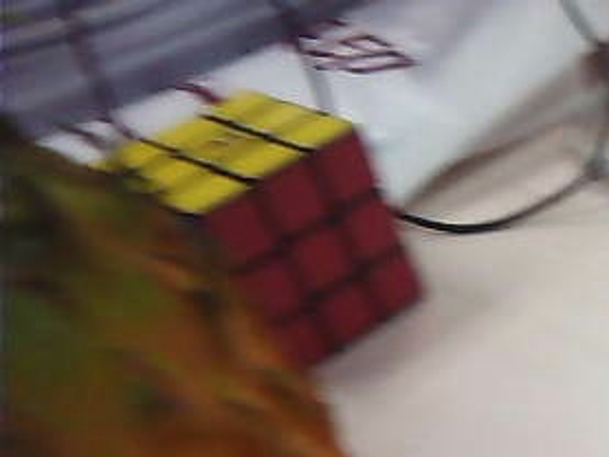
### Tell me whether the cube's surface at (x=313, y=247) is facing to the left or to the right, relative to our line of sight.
To the right

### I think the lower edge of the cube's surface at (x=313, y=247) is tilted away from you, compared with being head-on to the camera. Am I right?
Yep

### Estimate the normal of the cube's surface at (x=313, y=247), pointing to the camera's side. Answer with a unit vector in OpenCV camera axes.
x=0.52, y=0.20, z=-0.83

